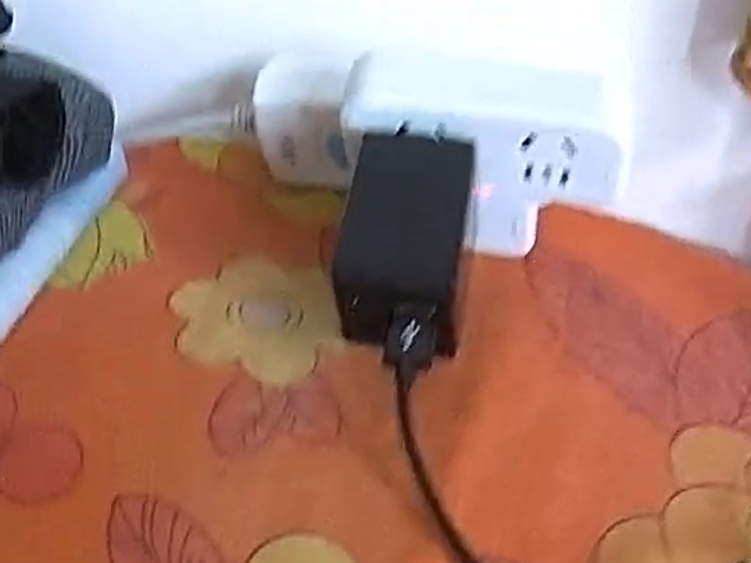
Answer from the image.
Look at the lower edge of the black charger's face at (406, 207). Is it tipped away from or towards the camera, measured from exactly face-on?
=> towards
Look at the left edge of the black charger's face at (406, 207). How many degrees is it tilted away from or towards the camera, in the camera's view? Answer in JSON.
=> {"direction": "away", "degrees": 3}
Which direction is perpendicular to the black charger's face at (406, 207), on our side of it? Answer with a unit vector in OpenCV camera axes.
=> [-0.06, -0.61, -0.79]
